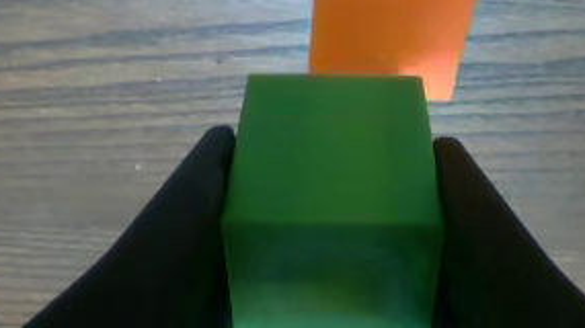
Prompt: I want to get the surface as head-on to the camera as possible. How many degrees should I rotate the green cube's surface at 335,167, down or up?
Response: Turn it down by 35°

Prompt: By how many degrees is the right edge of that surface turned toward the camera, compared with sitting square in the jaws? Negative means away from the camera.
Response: 1

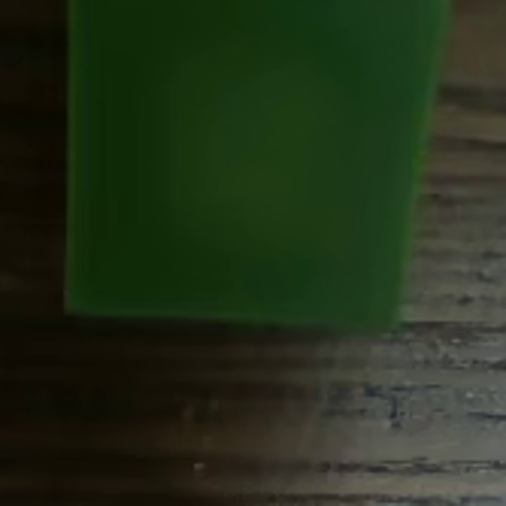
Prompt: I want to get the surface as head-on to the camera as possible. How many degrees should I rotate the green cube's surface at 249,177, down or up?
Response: Turn it up by 13°

